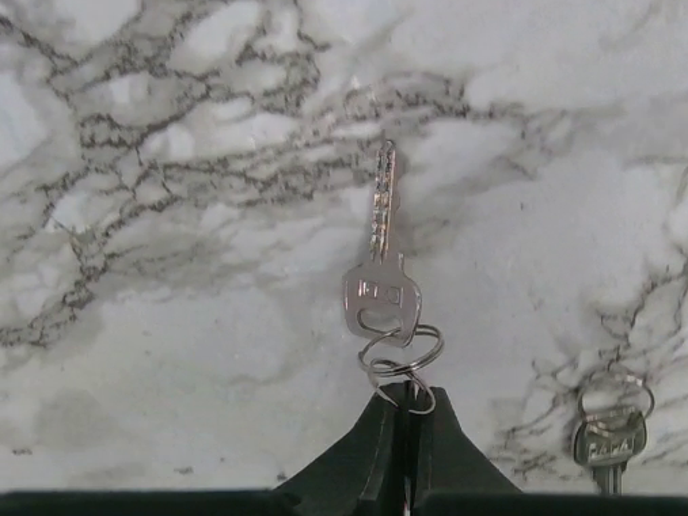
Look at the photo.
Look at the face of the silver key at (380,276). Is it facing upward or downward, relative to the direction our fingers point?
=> Up
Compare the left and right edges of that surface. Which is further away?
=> Left
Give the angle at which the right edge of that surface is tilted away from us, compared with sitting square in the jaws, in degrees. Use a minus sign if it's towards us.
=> -7
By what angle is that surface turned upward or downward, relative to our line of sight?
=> 15 degrees down
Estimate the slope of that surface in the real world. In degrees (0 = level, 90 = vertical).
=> 8 degrees
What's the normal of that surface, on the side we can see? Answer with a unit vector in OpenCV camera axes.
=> x=-0.28, y=0.22, z=-0.93
